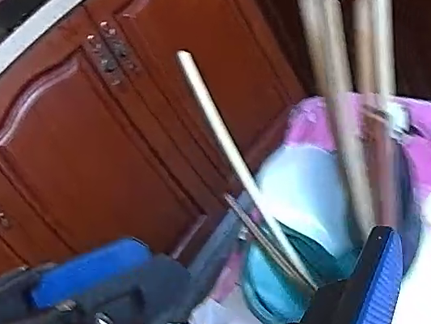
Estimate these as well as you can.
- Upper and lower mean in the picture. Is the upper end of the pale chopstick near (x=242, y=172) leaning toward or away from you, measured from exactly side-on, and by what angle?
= 3° away from me.
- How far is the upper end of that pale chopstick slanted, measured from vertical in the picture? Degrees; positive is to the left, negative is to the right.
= 29
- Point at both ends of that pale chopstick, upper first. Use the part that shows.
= (x=181, y=50) and (x=313, y=289)
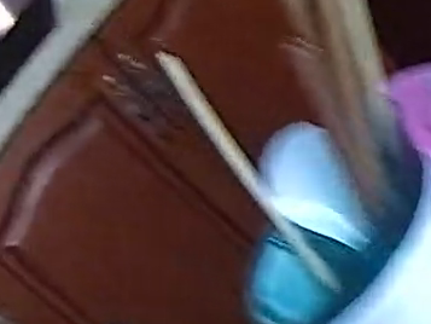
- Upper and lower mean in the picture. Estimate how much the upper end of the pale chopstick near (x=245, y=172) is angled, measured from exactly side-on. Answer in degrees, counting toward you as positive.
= -14
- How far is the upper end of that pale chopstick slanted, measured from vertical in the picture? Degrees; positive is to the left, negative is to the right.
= 36
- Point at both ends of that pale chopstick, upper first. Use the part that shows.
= (x=162, y=49) and (x=335, y=290)
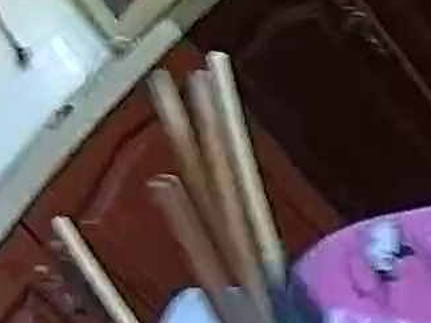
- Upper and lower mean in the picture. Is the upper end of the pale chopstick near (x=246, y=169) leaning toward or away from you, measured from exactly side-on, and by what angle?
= 2° away from me.
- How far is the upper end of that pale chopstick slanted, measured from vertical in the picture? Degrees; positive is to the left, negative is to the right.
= 15
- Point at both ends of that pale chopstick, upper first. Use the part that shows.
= (x=218, y=50) and (x=282, y=287)
